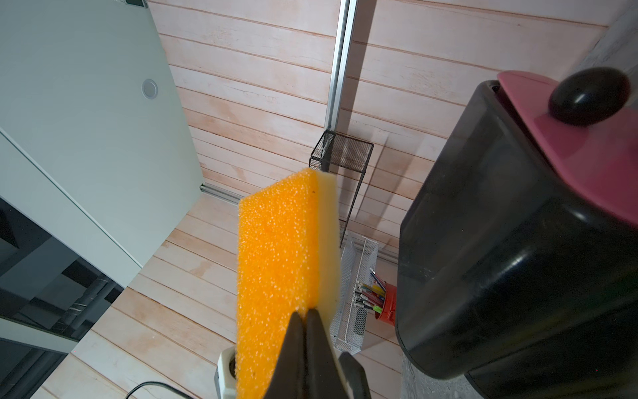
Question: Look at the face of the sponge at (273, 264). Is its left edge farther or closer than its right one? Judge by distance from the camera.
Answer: farther

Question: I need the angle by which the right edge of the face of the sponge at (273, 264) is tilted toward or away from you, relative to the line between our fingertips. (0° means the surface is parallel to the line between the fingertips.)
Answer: toward by 44°

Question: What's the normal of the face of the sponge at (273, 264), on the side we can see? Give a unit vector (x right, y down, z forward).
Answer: [-0.66, -0.21, -0.72]

